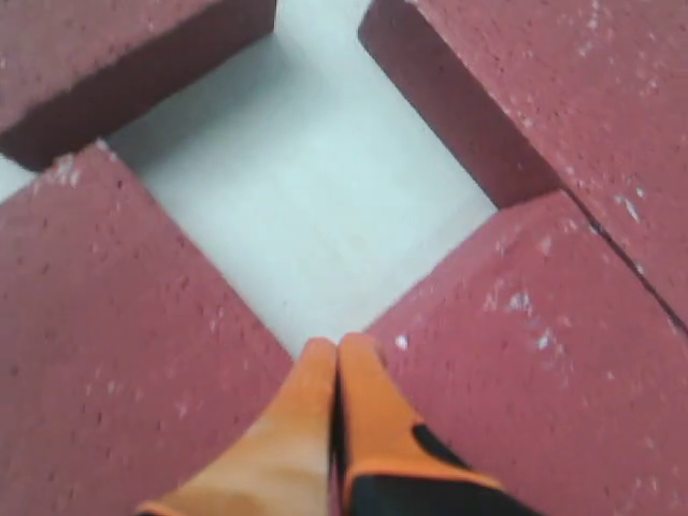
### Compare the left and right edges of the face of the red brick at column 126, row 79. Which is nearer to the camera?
Left

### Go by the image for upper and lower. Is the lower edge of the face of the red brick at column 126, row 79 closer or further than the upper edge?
Further

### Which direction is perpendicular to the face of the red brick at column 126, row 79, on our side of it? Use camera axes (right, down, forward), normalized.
[0.64, 0.77, 0.02]

